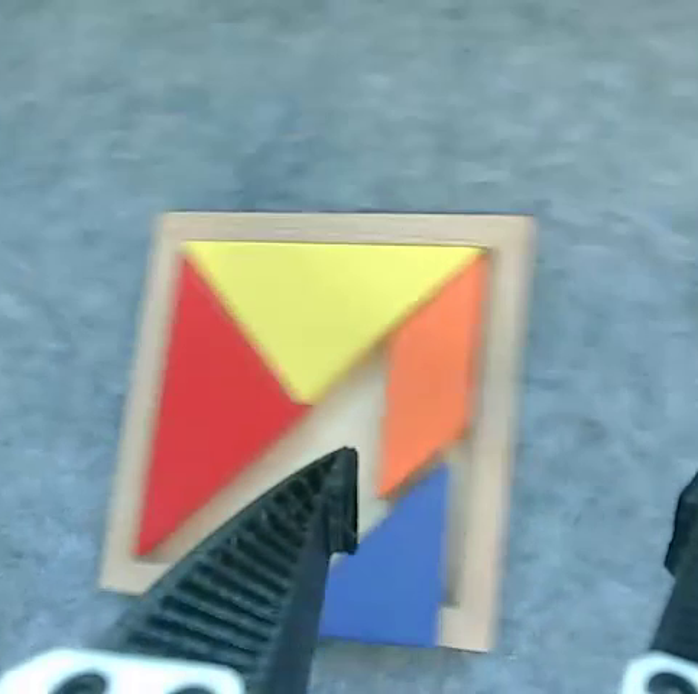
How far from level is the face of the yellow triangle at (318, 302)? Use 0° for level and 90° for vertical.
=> 1 deg
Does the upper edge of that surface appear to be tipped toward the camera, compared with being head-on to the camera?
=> no
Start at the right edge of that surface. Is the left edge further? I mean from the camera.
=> yes
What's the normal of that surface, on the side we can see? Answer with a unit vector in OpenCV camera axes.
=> (-0.29, -0.16, -0.94)
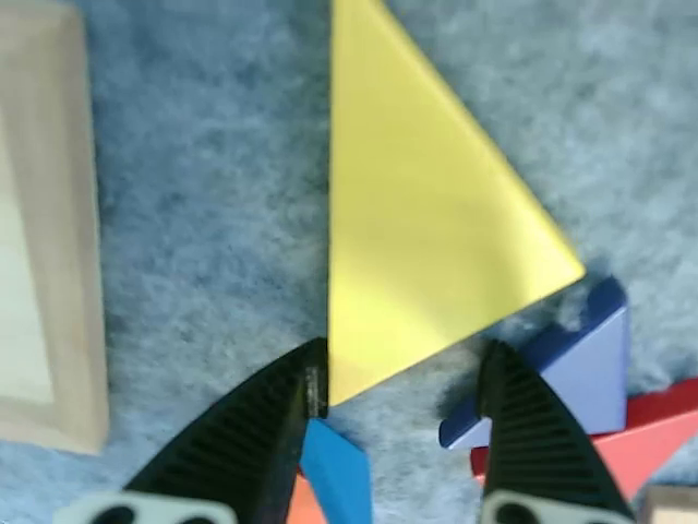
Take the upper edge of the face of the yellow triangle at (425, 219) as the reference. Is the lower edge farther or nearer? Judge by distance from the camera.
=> farther
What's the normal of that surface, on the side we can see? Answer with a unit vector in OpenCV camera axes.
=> (-0.13, 0.58, -0.80)
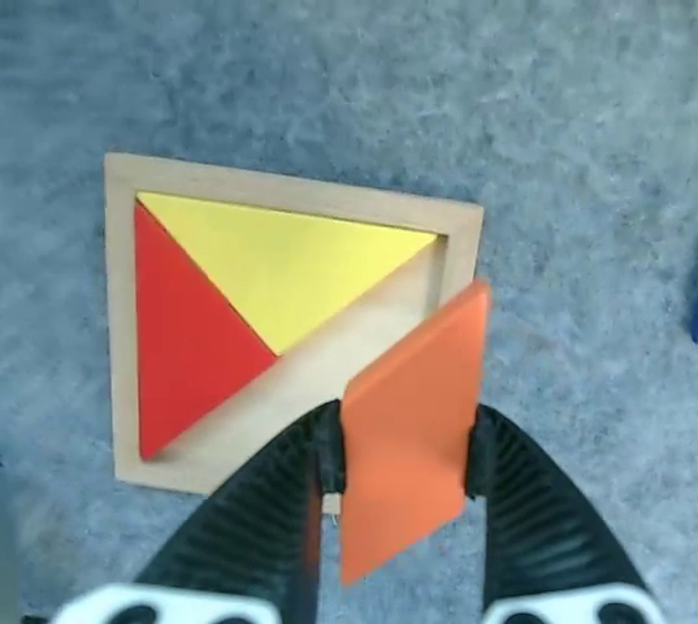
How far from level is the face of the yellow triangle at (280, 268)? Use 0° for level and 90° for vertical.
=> 1 deg
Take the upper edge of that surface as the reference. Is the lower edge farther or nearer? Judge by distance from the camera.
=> farther
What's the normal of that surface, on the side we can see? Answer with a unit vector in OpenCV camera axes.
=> (-0.17, 0.30, -0.94)
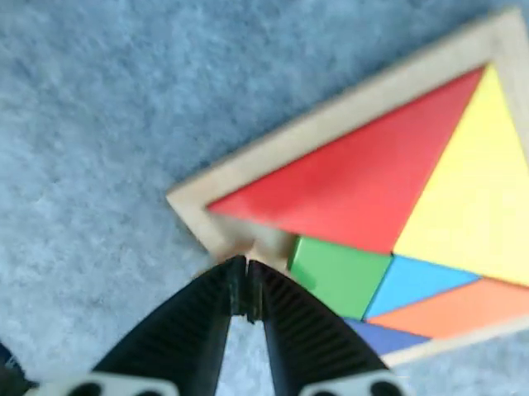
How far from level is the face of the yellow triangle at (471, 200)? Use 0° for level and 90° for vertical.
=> 1 deg
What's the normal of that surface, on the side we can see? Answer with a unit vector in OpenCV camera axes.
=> (-0.09, 0.49, -0.87)
